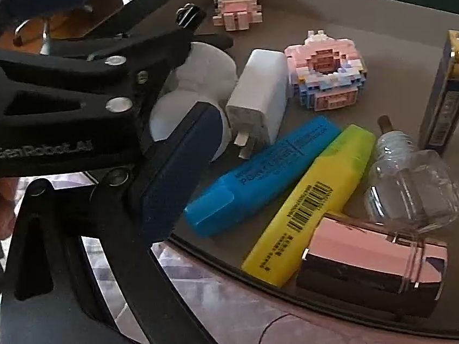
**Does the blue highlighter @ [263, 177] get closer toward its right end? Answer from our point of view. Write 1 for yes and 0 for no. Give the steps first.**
Ends: right [333, 120]; left [192, 230]
Axis, left to right (right, down, forward): x=0.78, y=-0.58, z=0.22
Result: 0

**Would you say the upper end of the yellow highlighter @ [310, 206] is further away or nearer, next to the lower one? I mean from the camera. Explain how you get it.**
Ends: upper [364, 129]; lower [253, 278]
Axis, lower to upper (right, down, forward): x=0.67, y=-0.71, z=0.23
Result: further away

